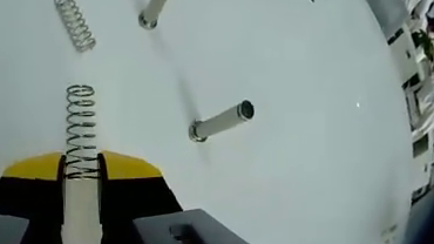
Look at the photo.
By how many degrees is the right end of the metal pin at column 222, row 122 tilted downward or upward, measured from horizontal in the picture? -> Up by 24 deg.
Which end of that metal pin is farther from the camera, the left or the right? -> Left.
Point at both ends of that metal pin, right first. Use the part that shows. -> column 253, row 107 and column 189, row 135
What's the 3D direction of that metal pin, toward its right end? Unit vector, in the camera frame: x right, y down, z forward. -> [0.57, -0.23, -0.79]
